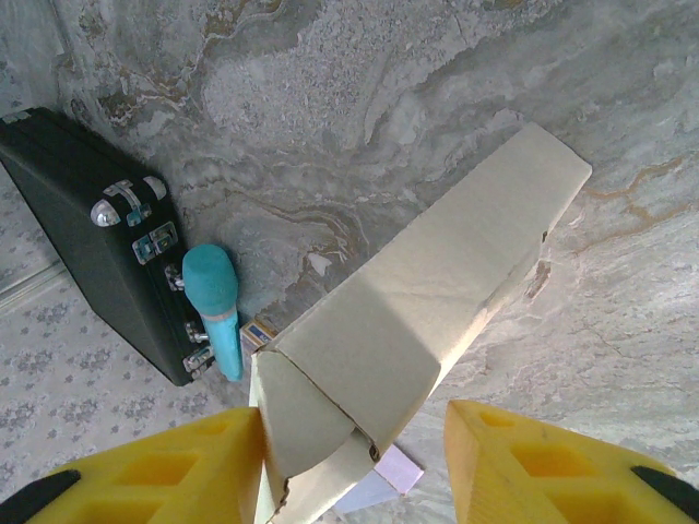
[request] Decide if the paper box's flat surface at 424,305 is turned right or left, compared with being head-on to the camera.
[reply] Right.
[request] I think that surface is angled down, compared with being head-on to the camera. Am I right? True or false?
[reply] False.
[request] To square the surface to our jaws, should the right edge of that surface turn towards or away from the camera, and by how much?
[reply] Turn it 15 deg towards the camera.
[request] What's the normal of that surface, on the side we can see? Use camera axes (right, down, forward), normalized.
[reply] (0.23, -0.52, -0.82)
